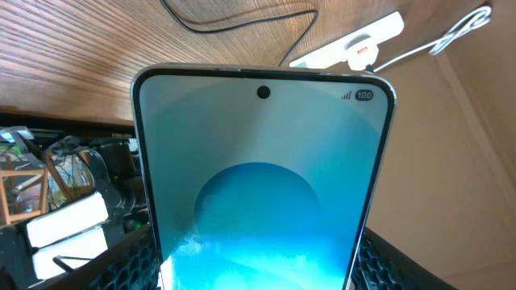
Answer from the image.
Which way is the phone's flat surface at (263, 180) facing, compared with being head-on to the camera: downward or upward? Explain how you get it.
Normal (right, down, forward): (-0.03, 0.37, -0.93)
Result: Down
